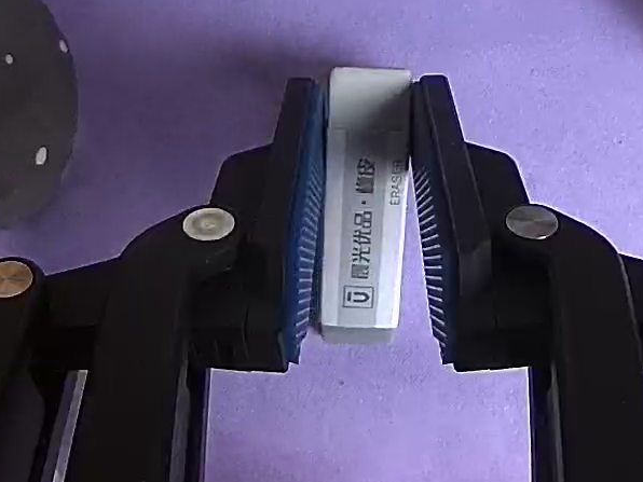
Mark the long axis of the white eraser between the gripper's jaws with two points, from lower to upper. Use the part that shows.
x=361, y=343 and x=369, y=68

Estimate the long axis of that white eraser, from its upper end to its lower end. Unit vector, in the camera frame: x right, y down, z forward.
(-0.03, 0.99, 0.14)

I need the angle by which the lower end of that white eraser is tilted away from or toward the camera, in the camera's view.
Away by 5°

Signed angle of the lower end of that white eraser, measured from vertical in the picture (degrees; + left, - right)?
2

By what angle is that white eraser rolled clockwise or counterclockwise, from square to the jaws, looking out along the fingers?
Clockwise by 2°

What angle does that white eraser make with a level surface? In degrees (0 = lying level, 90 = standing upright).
1°

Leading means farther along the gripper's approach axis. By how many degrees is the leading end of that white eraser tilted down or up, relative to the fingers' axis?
Up by 56°

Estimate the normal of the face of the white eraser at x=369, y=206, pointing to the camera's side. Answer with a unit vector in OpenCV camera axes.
(-0.04, 0.14, -0.99)

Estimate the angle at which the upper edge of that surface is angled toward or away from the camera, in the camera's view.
Toward by 5°

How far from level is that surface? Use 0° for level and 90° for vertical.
13°

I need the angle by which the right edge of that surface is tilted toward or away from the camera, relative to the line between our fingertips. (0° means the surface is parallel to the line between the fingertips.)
Away by 1°

